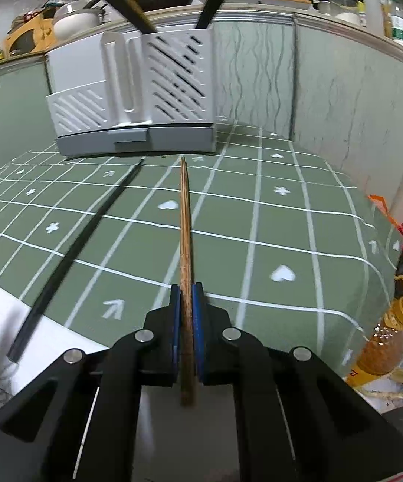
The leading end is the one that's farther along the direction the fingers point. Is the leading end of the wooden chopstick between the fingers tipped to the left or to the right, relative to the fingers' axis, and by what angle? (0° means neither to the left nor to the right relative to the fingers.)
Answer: 0°
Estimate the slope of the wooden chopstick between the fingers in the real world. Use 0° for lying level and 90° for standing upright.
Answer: 1°
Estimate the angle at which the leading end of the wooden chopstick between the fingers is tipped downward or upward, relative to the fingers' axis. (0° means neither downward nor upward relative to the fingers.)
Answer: 28° up
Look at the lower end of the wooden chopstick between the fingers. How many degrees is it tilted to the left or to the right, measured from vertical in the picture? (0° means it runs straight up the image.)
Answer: 1° right
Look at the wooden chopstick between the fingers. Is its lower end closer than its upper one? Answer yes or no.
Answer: Yes
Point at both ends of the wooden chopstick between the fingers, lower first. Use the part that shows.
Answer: 187,405 and 184,156
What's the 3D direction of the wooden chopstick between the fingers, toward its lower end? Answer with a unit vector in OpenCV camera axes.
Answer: (0.06, 0.69, -0.72)
